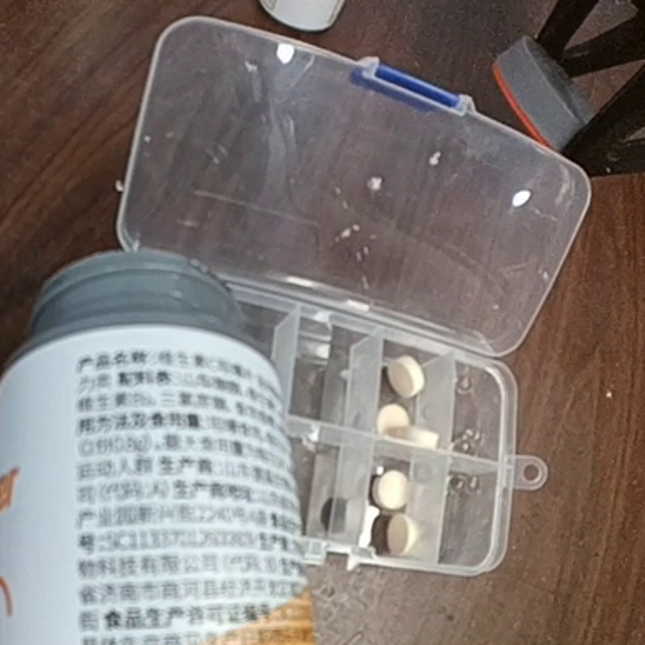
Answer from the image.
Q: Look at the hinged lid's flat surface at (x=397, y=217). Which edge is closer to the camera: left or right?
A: Left
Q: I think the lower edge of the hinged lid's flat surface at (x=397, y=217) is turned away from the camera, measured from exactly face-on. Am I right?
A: Yes
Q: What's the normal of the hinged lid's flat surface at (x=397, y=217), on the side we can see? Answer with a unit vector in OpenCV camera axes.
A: (0.15, 0.53, -0.84)
